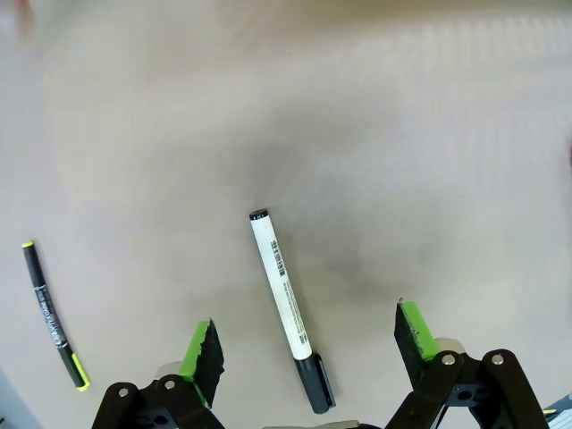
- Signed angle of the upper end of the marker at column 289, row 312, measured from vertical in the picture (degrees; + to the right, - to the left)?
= -19
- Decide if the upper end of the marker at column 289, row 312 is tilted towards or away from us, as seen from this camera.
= Towards us
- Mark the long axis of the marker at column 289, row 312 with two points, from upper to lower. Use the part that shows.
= column 256, row 210 and column 324, row 412
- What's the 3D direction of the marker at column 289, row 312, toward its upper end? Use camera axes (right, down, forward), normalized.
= x=-0.29, y=-0.95, z=-0.13
